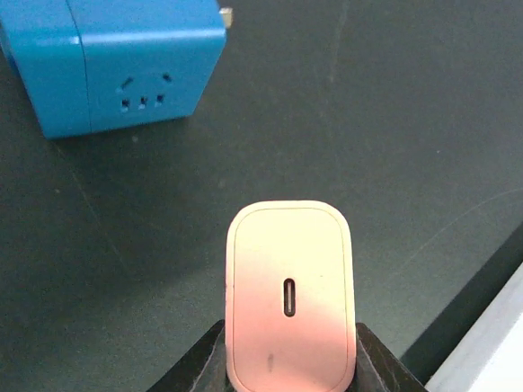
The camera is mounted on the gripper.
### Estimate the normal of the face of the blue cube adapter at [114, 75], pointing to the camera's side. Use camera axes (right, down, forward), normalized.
x=0.36, y=0.92, z=-0.13

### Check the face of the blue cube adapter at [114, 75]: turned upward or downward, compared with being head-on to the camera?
down

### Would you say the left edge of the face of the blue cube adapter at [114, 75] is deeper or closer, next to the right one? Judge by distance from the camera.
closer

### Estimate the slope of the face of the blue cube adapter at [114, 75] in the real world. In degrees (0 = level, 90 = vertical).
89°

